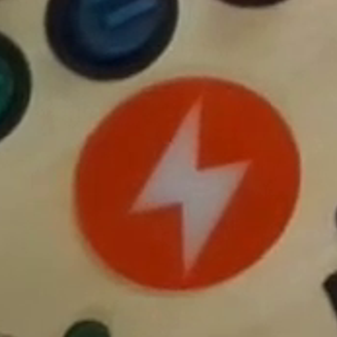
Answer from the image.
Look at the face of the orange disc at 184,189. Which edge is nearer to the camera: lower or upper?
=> The upper edge.
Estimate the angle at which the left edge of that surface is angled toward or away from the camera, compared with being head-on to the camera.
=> 18 degrees toward the camera.
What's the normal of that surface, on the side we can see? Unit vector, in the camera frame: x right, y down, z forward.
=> (0.29, 0.22, -0.93)
